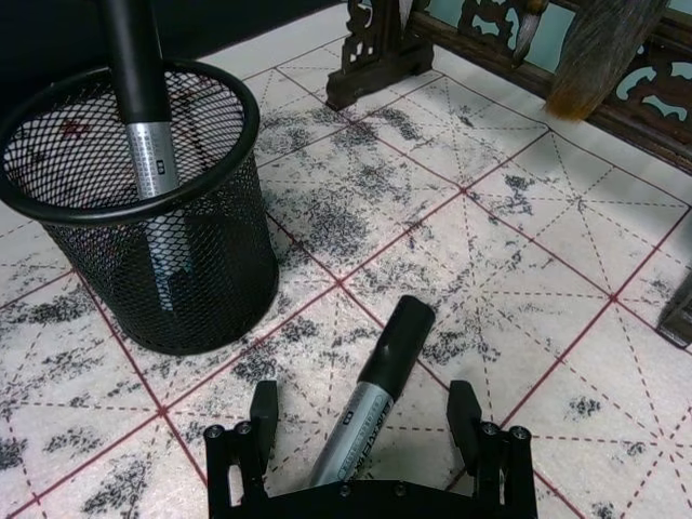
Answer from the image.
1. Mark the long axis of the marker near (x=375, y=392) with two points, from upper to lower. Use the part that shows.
(x=419, y=300) and (x=325, y=495)
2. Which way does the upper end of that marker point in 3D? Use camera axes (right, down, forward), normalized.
x=0.46, y=-0.73, z=0.50
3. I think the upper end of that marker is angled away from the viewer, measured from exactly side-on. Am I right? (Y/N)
Y
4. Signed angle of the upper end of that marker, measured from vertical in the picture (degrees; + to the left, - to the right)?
-26
